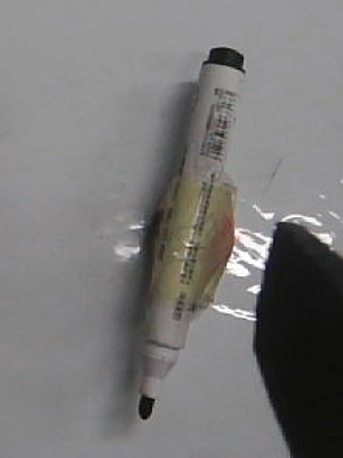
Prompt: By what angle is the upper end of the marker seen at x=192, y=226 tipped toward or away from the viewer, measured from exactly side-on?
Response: toward the viewer by 1°

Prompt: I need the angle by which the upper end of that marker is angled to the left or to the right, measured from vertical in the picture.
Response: to the right by 12°

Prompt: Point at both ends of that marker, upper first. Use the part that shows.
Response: x=231, y=49 and x=149, y=420

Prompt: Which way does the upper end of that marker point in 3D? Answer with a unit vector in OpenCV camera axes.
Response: (0.24, -0.97, -0.03)

